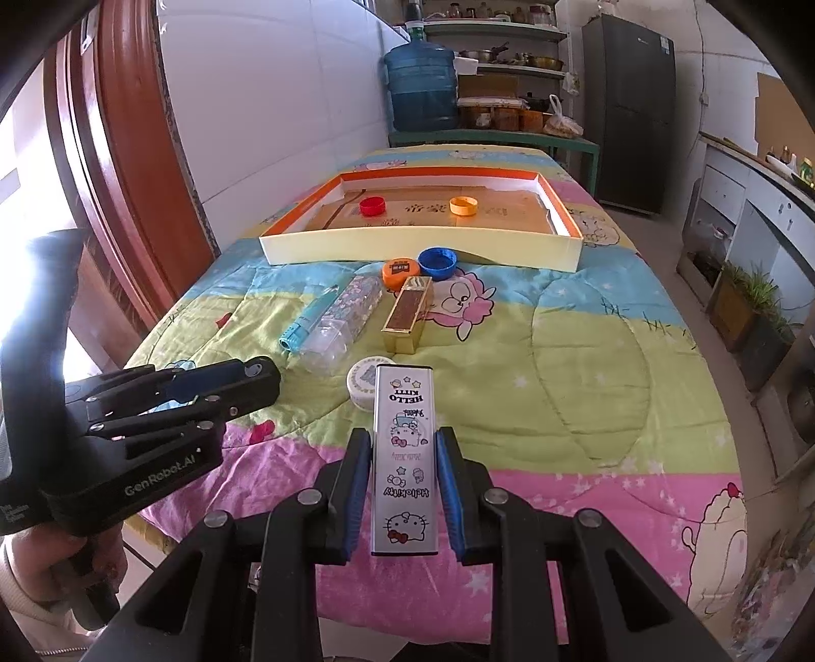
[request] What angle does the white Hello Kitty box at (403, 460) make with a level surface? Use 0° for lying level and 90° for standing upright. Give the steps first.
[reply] Ends: upper (402, 362); lower (405, 557)
Axis, lower to upper (right, down, forward): [-0.02, -0.80, 0.60]
Up: [-0.10, -0.74, -0.67]
Result: 11 degrees
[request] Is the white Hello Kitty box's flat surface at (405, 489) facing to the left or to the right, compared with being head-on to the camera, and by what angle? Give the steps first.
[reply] Normal (right, down, forward): [0.04, -0.61, -0.79]
Result: 2 degrees right
